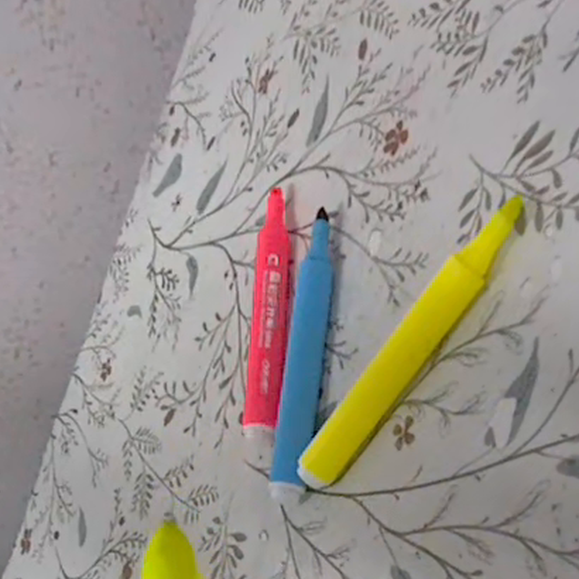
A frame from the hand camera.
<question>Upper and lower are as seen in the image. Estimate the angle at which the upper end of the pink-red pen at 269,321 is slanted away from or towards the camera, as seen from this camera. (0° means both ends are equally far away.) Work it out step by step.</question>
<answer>Ends: upper 280,188; lower 259,446
Axis, lower to upper (right, down, forward): (0.07, -0.84, 0.54)
Result: 31 degrees away.</answer>
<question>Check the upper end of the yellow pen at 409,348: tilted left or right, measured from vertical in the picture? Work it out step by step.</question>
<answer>Ends: upper 521,199; lower 306,485
Result: Right.</answer>
